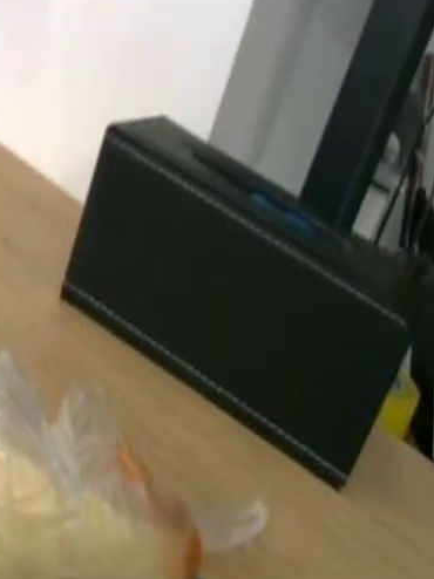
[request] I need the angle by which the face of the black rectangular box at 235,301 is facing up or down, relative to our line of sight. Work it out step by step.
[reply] Normal (right, down, forward): x=-0.21, y=0.26, z=-0.94
Result: 16° down
